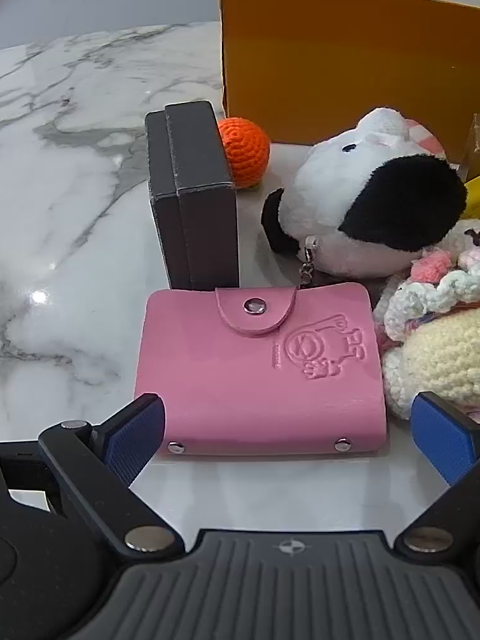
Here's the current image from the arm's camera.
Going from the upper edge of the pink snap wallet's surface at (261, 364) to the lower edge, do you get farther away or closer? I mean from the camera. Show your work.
Normal (right, down, forward): x=-0.08, y=-0.55, z=-0.83
Result: Closer
